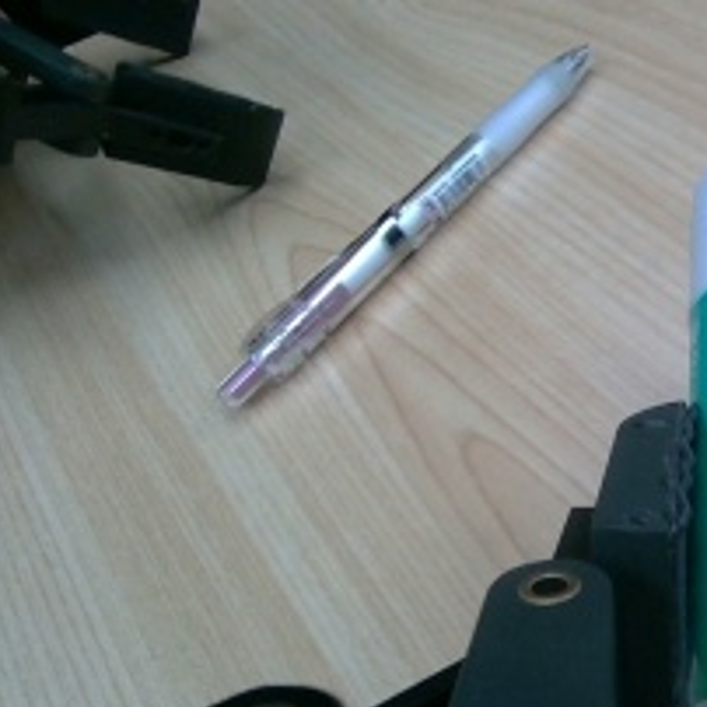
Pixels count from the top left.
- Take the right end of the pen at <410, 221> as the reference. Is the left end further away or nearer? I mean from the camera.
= nearer
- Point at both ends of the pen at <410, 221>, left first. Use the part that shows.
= <221, 401> and <590, 51>
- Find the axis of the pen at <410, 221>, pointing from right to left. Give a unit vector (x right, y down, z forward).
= [-0.65, 0.72, -0.26]
